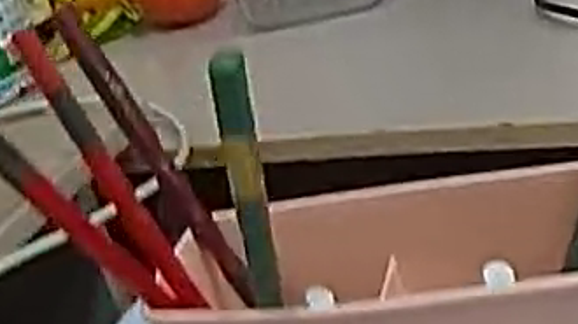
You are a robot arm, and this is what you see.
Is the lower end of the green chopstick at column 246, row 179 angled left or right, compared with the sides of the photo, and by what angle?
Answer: Right by 11 degrees.
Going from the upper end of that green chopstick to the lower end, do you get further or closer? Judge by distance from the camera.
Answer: Further.
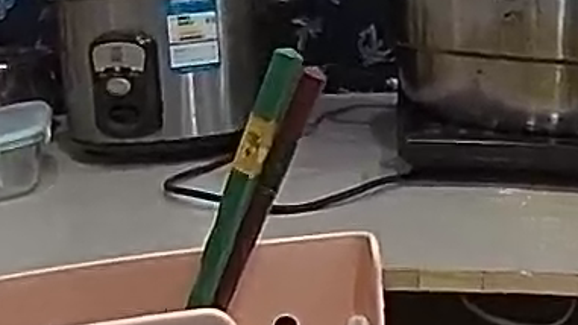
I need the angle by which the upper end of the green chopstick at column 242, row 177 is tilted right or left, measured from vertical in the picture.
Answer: Right by 20 degrees.
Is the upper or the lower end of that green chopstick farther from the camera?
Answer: Lower.
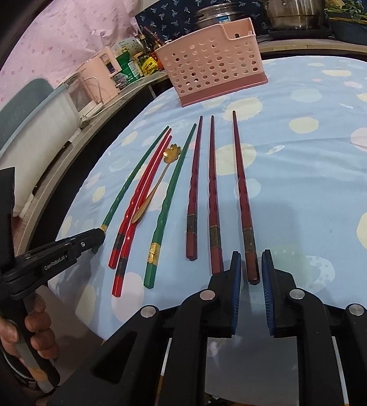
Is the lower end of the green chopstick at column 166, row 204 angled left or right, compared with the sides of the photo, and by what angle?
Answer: Left by 16 degrees.
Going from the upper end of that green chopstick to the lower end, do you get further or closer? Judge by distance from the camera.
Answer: Closer.
